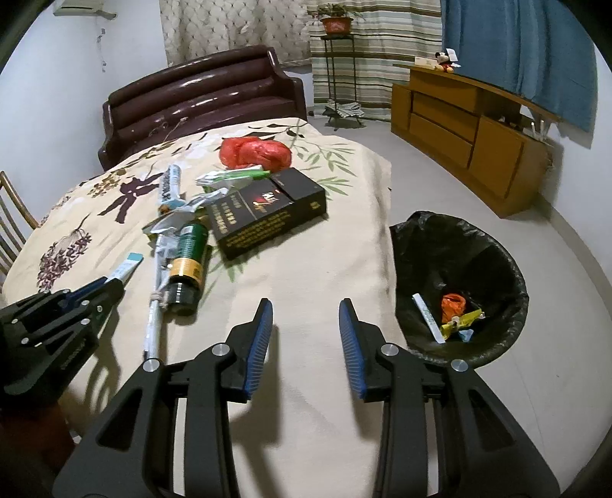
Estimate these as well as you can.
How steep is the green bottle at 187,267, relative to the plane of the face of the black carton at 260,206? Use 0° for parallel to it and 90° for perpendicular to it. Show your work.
Ends: lower 181,315; upper 196,220
Axis, upper to lower (right, down, forward): (0.11, 0.82, -0.56)
Other normal: (-0.17, -0.67, -0.72)
Result: 10°
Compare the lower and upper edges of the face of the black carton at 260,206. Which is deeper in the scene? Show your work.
Normal (right, down, forward): (-0.17, -0.67, -0.72)
Result: upper
